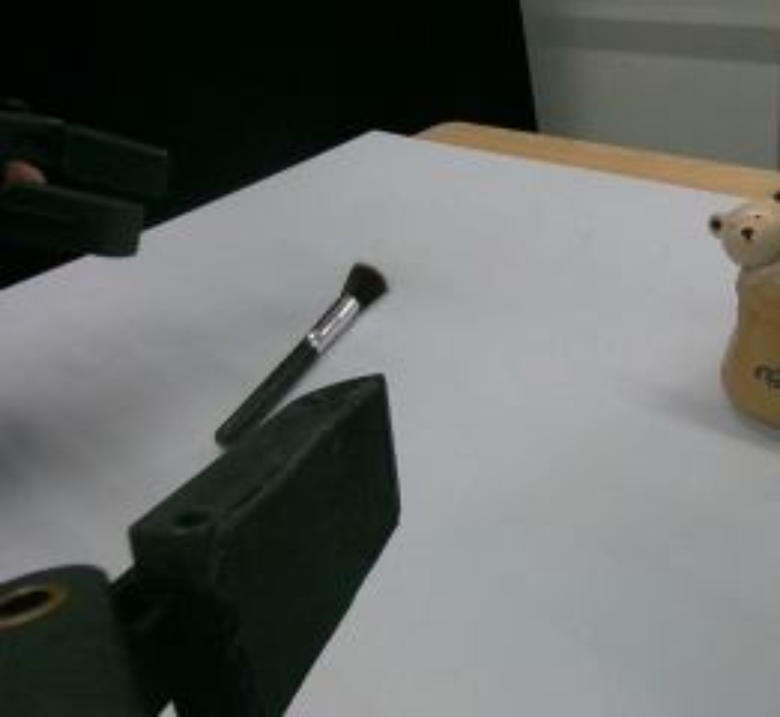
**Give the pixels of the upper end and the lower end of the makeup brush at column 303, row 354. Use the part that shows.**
column 379, row 273 and column 221, row 444

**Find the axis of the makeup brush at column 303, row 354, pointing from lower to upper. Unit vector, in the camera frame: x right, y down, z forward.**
x=0.46, y=-0.64, z=0.62

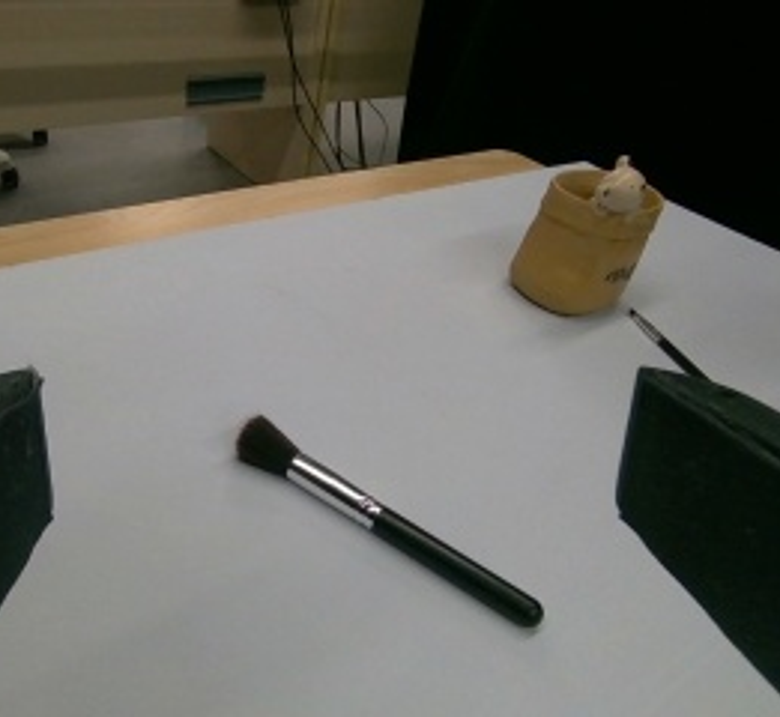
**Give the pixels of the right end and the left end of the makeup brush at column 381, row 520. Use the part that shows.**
column 540, row 621 and column 241, row 431

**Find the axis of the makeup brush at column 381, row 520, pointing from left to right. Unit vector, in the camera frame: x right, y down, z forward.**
x=0.85, y=0.44, z=-0.28

